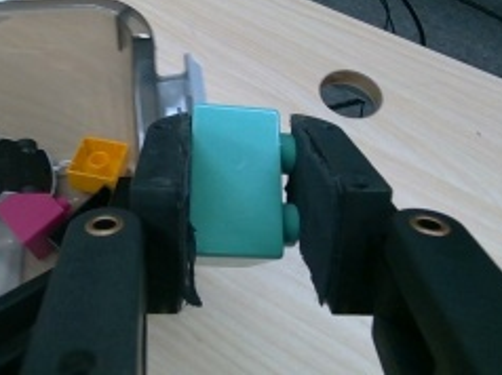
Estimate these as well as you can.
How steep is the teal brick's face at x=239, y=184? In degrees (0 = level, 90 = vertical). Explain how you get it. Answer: Normal (right, down, forward): [0.11, -0.27, -0.96]
Up: [0.09, -0.46, -0.88]
Result: 12 degrees
